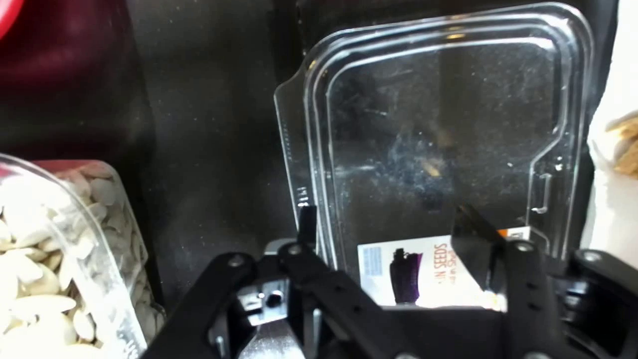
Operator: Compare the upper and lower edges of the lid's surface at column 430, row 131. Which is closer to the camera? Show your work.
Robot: Normal (right, down, forward): (0.04, 0.37, -0.93)
Result: upper
